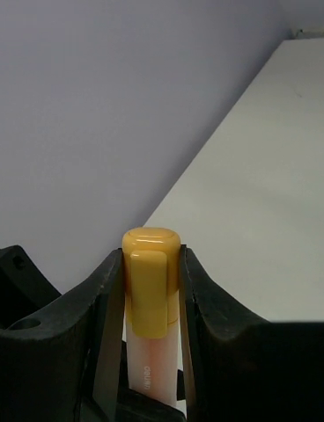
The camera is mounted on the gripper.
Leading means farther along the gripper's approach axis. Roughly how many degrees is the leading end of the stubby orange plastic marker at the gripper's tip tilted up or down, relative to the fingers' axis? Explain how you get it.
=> Ends: upper (x=152, y=227); lower (x=153, y=406)
Axis, lower to upper (right, down, forward): x=0.01, y=-0.91, z=-0.40
Fingers: x=0.00, y=-0.76, z=0.65
Result: Up by 64°
